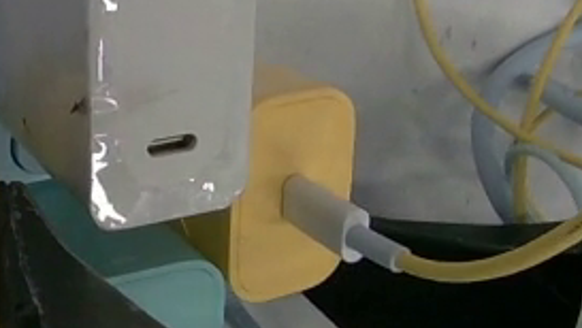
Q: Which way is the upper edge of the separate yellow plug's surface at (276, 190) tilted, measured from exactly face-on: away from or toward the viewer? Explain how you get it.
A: Normal (right, down, forward): [0.59, 0.37, -0.71]
Result: toward
